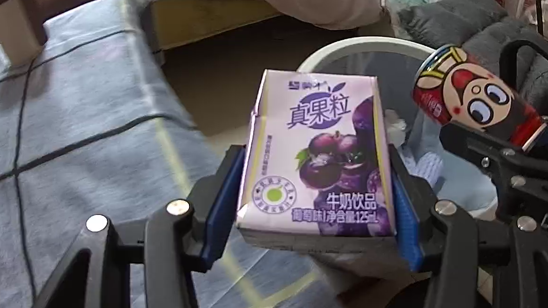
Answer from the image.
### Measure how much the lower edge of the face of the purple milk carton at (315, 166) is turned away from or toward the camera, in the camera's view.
28° toward

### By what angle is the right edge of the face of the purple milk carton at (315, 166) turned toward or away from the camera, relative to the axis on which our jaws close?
1° away

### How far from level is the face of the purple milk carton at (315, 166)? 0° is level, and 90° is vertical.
5°

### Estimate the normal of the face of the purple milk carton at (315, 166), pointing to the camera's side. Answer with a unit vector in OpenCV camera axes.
(-0.06, -0.51, -0.86)

